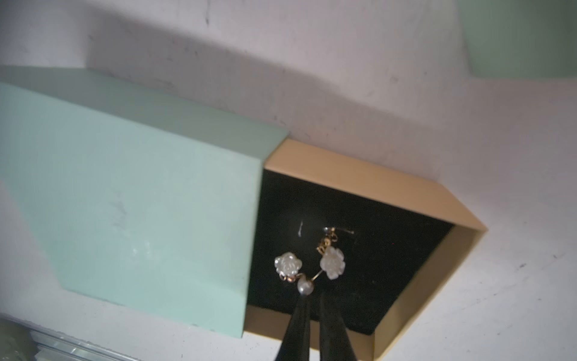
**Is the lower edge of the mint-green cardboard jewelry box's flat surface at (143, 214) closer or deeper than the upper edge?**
deeper

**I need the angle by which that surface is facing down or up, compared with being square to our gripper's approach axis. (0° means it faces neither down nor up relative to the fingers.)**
0 degrees

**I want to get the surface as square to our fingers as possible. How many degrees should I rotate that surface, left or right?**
turn it right by 6 degrees

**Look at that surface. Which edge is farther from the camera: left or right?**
the left edge

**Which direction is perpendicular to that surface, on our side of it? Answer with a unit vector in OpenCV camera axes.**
x=-0.14, y=0.43, z=-0.89

